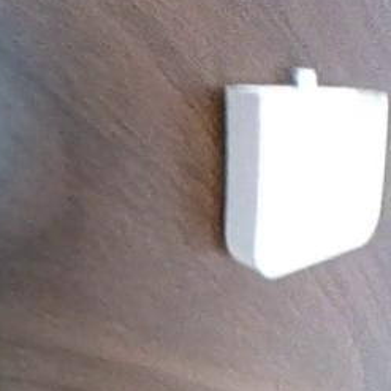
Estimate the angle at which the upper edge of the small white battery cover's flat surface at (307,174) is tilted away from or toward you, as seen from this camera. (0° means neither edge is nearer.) Toward me by 3°.
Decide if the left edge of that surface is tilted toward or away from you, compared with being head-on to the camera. Toward me.
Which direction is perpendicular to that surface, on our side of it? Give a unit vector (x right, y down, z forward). [0.72, 0.04, -0.69]
